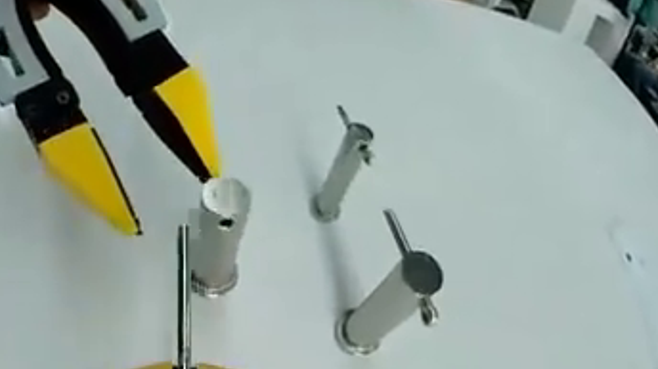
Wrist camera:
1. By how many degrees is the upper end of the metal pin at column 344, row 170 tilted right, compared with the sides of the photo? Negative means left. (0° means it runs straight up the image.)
26
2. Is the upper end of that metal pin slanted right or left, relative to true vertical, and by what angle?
Right by 2 degrees.
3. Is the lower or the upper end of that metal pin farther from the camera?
The lower end.
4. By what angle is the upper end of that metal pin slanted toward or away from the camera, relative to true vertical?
0 degrees.
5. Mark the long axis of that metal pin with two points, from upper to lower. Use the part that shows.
column 367, row 120 and column 318, row 219
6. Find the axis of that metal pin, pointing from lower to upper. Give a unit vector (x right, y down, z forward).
[0.32, -0.64, -0.70]
